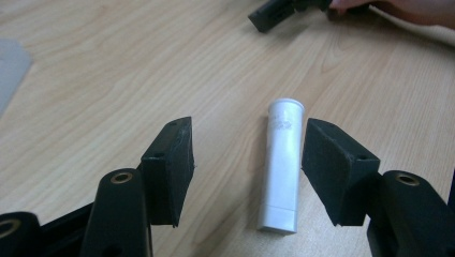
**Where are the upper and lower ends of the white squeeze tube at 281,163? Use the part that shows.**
285,99 and 277,232

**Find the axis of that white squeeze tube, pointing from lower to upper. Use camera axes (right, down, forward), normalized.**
(0.16, -0.86, 0.48)

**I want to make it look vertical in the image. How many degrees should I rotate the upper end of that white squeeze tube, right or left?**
turn it 3° left

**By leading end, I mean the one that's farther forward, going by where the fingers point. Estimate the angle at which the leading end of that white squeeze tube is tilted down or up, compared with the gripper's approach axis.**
43° up

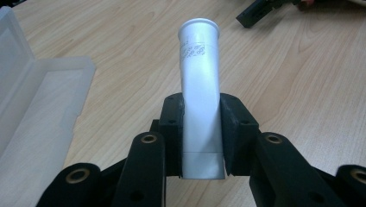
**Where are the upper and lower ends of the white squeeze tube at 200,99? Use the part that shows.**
197,18 and 204,179

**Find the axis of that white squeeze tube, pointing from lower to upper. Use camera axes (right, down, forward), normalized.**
(-0.02, -0.97, 0.26)

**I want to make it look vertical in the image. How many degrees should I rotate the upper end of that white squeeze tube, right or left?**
turn it 2° right

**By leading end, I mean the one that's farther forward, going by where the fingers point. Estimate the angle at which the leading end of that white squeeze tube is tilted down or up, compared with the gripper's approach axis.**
57° up

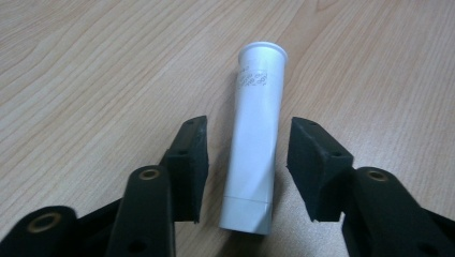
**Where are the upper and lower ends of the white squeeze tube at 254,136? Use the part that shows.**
265,42 and 243,231

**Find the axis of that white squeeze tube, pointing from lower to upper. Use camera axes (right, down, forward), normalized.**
(0.15, -0.93, 0.35)

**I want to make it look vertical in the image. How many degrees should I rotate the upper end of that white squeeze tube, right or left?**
turn it 6° left

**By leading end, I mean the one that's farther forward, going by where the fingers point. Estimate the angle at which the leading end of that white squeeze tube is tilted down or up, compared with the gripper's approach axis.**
51° up

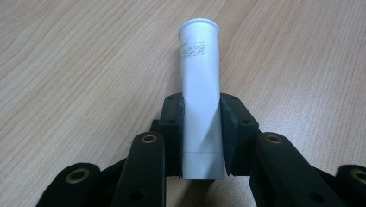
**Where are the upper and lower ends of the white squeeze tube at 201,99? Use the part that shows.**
198,18 and 204,179

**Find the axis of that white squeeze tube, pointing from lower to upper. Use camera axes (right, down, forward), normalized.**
(-0.02, -0.99, 0.15)

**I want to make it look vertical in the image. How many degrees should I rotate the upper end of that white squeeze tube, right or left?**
turn it 2° right

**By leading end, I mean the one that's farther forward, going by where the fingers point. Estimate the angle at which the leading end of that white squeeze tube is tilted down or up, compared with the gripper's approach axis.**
63° up

